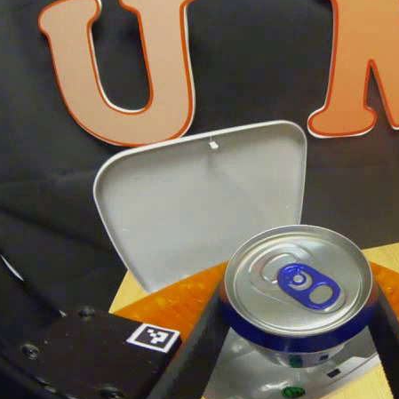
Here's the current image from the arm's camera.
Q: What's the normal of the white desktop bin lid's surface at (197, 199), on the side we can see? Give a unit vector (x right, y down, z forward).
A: x=0.36, y=0.54, z=-0.76
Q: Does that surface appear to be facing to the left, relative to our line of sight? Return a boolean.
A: false
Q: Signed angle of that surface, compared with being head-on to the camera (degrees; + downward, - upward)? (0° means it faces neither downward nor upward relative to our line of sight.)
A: 35
